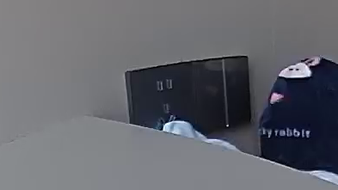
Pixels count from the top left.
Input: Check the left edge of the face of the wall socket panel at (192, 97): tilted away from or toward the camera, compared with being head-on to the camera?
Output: toward
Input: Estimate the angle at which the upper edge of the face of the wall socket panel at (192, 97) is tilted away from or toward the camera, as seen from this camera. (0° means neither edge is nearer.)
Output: 7° toward
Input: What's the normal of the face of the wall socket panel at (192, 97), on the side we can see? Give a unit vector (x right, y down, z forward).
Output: x=0.65, y=0.08, z=-0.76
